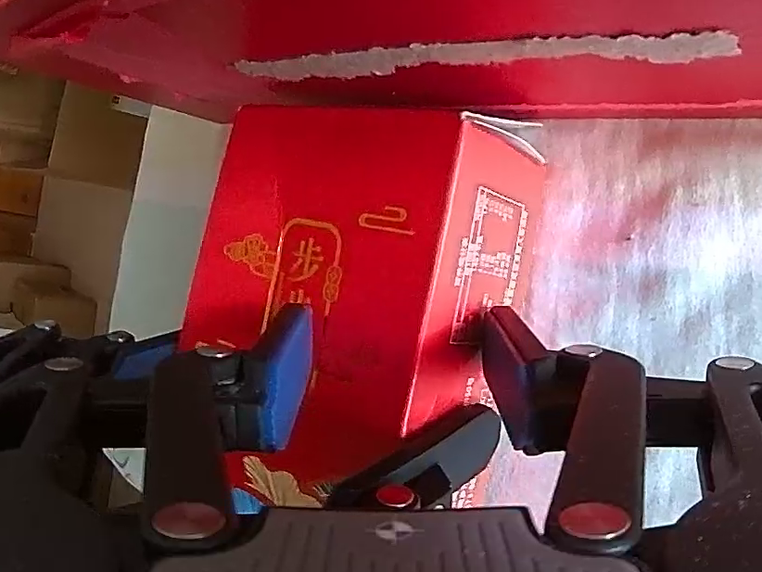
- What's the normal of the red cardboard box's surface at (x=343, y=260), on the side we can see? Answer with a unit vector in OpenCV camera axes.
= [-0.55, -0.11, -0.83]
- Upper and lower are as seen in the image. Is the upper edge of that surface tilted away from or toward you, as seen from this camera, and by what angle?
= 10 deg away
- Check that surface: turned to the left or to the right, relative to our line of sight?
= left
